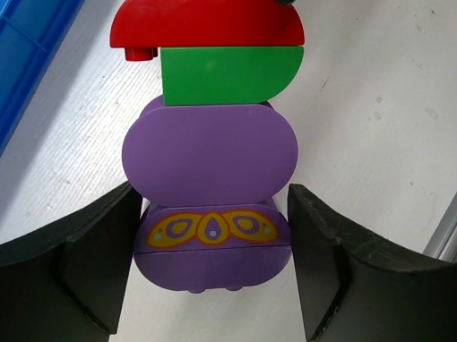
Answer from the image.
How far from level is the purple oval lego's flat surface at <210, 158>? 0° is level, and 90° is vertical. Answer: 25°
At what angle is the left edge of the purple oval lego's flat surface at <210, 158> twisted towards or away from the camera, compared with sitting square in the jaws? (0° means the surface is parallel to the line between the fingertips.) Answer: Towards by 6°
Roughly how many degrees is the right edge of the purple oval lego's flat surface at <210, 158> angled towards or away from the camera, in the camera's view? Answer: Away by 3°
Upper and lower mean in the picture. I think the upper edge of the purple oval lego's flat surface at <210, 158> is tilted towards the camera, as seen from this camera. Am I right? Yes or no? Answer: Yes
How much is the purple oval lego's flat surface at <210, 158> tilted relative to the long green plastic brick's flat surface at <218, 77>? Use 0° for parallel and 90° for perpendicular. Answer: 1°
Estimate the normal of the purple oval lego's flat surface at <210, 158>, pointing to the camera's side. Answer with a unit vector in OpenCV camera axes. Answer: x=0.10, y=0.41, z=-0.91
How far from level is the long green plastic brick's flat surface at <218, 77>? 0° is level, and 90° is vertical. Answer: 24°
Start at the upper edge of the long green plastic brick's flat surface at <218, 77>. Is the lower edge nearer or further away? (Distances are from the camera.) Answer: Further away
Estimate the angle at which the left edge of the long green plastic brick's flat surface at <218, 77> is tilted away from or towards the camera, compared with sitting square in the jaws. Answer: Towards by 6°
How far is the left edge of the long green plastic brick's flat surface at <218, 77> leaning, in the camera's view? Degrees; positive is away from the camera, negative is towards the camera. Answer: -5
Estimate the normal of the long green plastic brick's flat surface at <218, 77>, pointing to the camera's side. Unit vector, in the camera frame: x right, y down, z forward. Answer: x=0.11, y=0.40, z=-0.91
